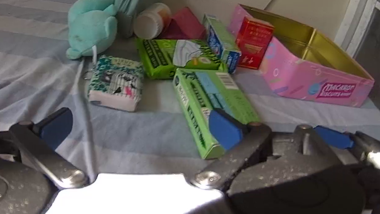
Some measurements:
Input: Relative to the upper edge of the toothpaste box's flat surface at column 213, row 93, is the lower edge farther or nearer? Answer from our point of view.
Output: Nearer
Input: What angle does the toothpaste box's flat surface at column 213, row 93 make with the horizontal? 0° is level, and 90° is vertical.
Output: 2°
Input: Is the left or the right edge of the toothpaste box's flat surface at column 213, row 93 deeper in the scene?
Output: The right edge
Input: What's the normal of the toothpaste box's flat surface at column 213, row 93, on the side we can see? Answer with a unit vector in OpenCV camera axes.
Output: [0.27, -0.72, -0.64]
